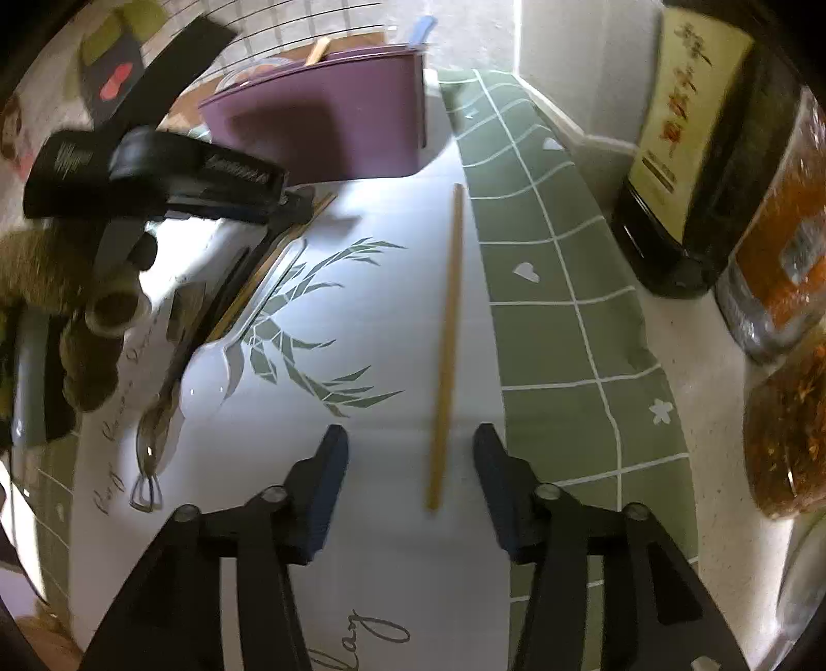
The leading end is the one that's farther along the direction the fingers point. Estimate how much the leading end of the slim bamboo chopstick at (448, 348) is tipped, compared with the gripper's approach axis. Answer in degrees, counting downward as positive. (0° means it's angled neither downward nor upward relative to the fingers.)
-46
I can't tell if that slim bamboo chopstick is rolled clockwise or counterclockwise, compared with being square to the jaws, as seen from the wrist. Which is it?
CW
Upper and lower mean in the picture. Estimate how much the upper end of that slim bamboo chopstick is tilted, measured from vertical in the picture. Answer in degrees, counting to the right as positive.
5
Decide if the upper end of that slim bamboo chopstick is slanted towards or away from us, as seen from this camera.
away
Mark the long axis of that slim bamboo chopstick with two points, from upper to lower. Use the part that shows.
(459, 183) and (430, 513)
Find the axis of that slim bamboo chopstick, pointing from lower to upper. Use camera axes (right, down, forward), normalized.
x=0.13, y=-0.84, z=0.52
